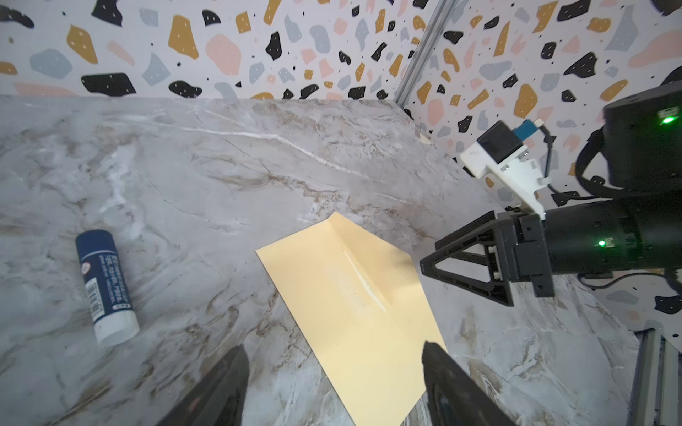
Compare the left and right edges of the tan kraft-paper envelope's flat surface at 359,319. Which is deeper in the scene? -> Right.
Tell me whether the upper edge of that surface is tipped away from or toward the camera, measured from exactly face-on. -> Away.
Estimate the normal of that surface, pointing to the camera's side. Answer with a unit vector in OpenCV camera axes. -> x=0.32, y=-0.64, z=-0.70
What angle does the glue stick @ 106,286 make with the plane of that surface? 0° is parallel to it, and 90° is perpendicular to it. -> 1 degree.
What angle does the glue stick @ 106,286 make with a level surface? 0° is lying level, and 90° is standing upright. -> 1 degree.
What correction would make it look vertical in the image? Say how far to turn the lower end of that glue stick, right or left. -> Turn it left by 13 degrees.
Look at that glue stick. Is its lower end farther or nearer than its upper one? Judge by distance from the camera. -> Nearer.
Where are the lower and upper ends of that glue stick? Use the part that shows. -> 119,343 and 92,230
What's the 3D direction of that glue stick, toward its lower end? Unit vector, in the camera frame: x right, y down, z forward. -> x=0.57, y=0.73, z=-0.38
